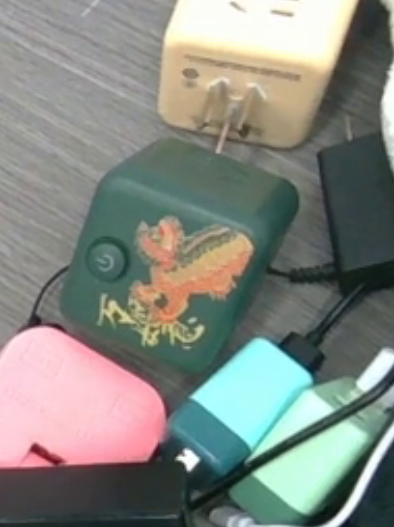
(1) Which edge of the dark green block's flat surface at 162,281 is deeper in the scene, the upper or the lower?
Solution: The lower edge
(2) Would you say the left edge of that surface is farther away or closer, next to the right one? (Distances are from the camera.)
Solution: Farther away
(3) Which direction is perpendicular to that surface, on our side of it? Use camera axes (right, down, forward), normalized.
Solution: (-0.24, 0.27, -0.93)
